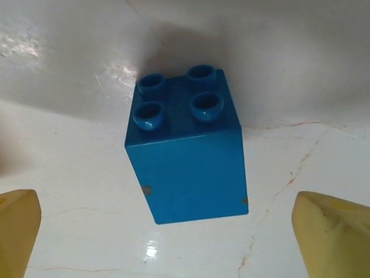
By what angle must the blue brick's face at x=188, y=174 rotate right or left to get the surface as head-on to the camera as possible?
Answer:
turn it 5° left
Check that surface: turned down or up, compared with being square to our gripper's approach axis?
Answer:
down
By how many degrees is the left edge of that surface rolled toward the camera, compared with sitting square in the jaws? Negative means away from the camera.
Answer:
0
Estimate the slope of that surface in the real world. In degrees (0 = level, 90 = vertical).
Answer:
1°
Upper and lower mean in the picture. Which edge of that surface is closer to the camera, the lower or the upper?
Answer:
the upper edge
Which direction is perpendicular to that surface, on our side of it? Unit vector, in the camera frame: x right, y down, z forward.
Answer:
x=0.05, y=0.68, z=-0.73
